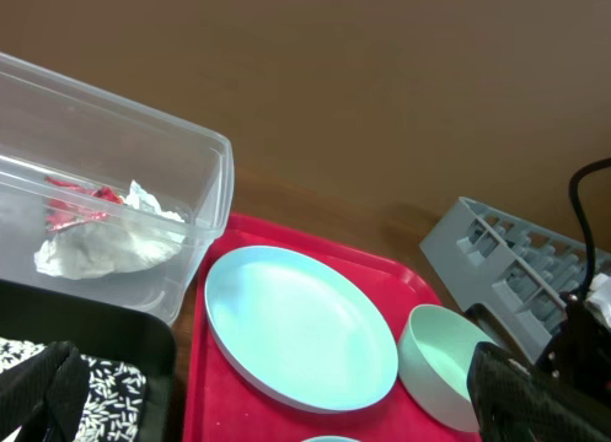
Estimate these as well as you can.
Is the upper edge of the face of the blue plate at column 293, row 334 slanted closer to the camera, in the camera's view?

no

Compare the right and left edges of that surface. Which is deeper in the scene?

right

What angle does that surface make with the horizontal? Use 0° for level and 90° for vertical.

1°

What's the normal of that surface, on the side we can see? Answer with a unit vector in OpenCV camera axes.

x=0.42, y=-0.80, z=-0.44

